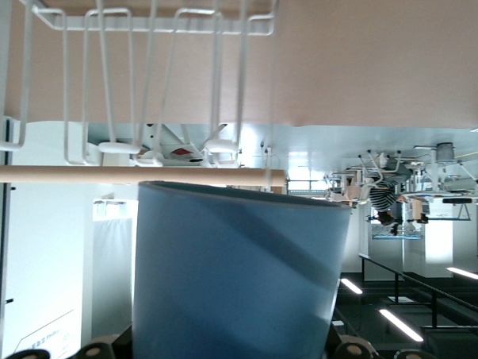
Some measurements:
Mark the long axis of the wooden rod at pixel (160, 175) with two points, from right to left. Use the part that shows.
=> (285, 177) and (0, 173)
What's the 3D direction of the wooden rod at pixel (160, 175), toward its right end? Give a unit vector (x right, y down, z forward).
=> [1.00, 0.02, -0.05]
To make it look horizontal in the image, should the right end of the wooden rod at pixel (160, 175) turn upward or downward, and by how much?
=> turn it 1° up
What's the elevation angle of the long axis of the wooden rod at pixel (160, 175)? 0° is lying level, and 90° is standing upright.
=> 1°
